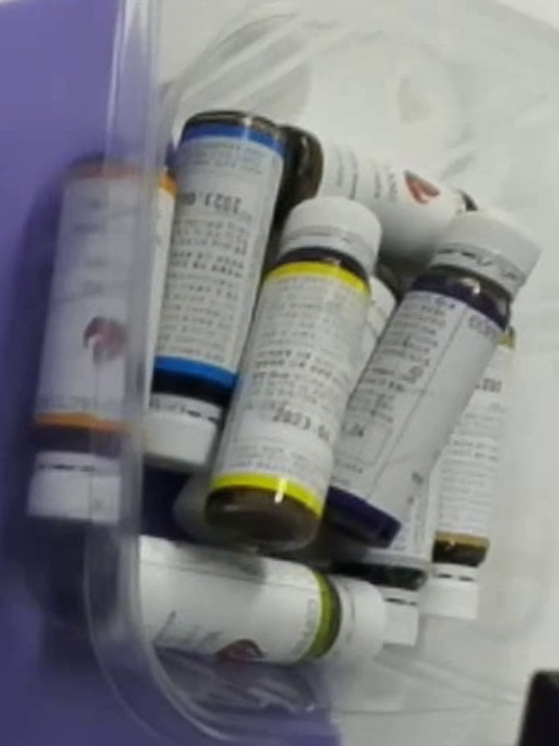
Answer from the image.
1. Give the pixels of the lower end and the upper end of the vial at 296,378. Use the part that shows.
254,549 and 340,198
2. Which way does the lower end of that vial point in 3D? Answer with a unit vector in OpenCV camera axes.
[-0.19, 0.85, -0.50]
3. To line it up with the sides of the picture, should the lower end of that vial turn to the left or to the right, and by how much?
turn it 14 deg right
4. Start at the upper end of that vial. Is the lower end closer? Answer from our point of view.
yes
